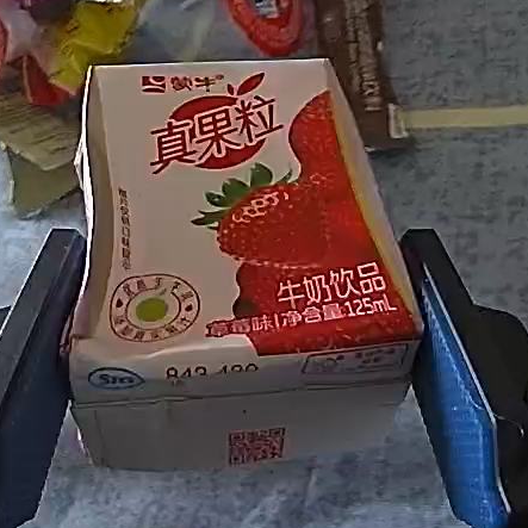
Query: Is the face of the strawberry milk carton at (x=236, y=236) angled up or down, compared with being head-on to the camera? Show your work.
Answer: Normal (right, down, forward): x=0.03, y=-0.61, z=-0.79
Result: up
